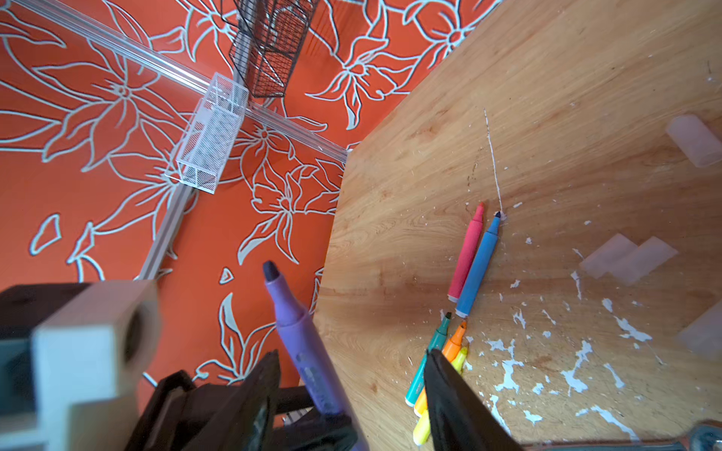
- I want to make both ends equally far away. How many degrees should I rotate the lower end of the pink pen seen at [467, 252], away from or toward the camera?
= Turn it 4 degrees away from the camera.
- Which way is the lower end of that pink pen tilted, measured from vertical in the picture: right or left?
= Left.
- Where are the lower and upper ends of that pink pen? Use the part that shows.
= [452, 301] and [483, 203]
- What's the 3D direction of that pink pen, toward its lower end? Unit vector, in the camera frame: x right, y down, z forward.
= x=-0.34, y=0.94, z=-0.03
